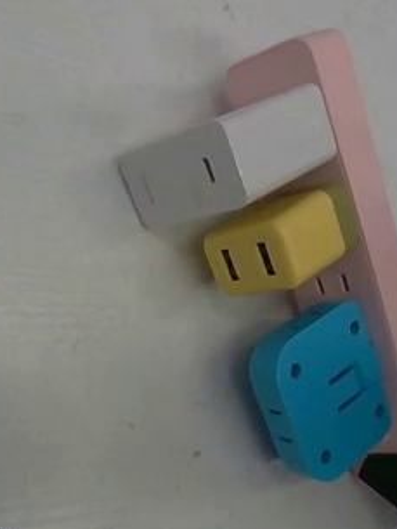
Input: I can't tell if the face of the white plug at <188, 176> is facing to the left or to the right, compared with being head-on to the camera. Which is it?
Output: left
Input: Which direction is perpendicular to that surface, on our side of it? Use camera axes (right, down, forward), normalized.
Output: [-0.67, 0.34, -0.66]
